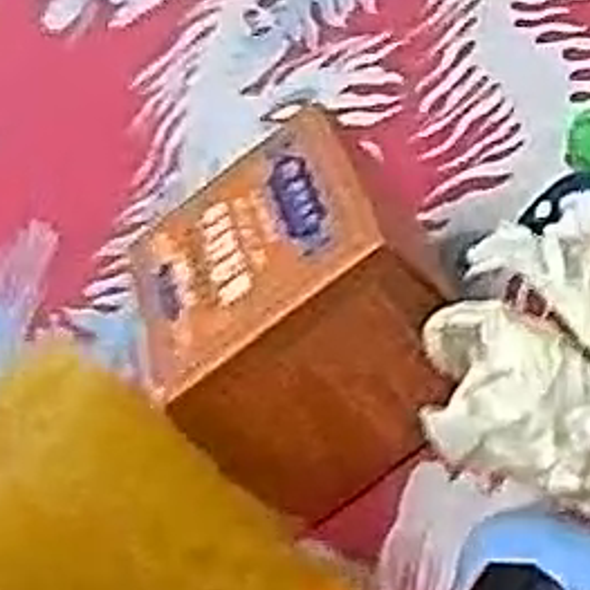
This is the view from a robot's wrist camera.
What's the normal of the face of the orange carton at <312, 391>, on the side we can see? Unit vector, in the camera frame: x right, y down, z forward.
x=0.23, y=0.60, z=-0.76
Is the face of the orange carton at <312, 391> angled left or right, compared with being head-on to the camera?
Right.
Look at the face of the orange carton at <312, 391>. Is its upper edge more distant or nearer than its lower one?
Nearer.
